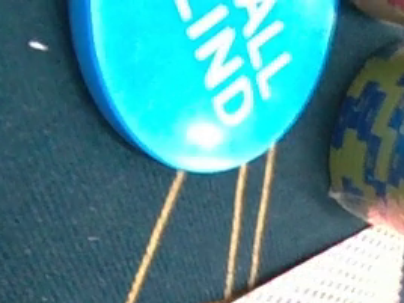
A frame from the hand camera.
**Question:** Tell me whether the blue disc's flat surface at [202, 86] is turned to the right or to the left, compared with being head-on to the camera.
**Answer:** To the right

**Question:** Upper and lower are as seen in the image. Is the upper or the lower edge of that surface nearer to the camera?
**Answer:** The upper edge

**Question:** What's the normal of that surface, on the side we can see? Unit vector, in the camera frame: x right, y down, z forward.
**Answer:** x=0.60, y=0.26, z=-0.76

